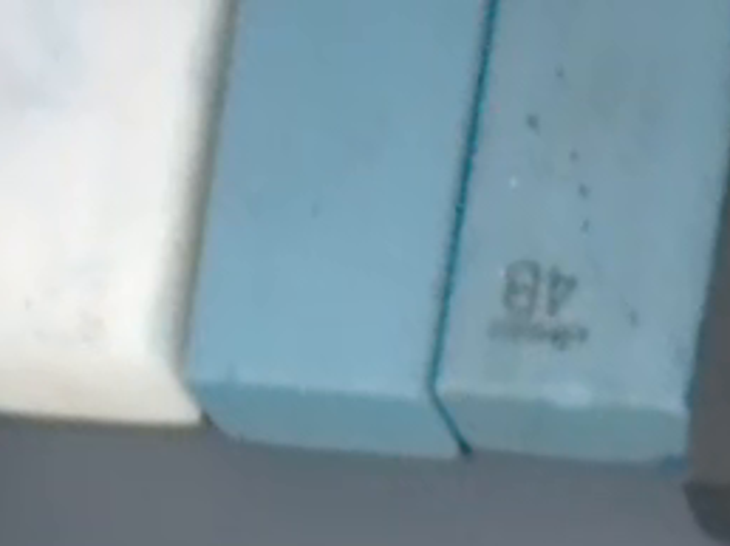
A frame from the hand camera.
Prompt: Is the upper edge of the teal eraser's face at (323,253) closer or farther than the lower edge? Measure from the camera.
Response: farther

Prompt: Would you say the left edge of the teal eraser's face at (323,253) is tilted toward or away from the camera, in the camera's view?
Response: away from the camera

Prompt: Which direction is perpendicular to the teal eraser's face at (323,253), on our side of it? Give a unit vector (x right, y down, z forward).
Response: [-0.35, -0.50, -0.79]

